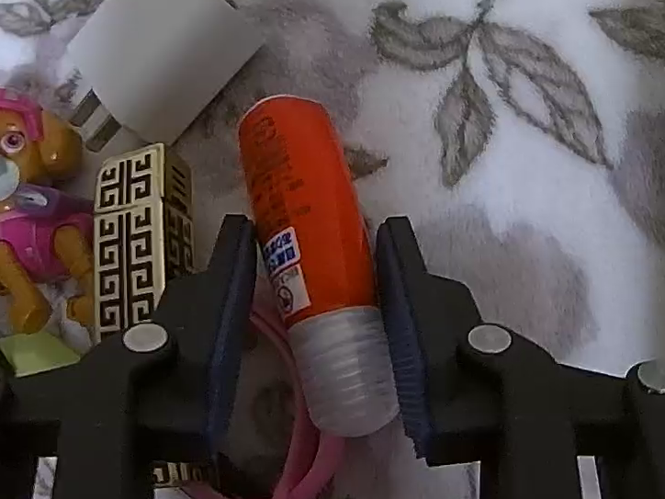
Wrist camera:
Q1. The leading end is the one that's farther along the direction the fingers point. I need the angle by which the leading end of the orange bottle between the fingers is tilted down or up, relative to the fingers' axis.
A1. Up by 46 deg

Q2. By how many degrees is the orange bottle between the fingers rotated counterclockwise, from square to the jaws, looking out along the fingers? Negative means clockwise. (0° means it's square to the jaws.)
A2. 16

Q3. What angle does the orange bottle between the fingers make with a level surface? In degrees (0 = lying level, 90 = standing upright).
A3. 1 deg

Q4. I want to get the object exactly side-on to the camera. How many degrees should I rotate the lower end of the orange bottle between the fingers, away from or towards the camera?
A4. Turn it away from the camera by 11 deg

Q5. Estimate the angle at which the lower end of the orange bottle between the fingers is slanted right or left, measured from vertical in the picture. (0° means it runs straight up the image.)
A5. Right by 13 deg

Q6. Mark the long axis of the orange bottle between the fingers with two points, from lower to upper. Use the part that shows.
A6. 357,436 and 280,94

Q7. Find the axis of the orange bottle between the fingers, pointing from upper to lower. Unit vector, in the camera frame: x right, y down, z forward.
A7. (0.22, 0.96, -0.19)

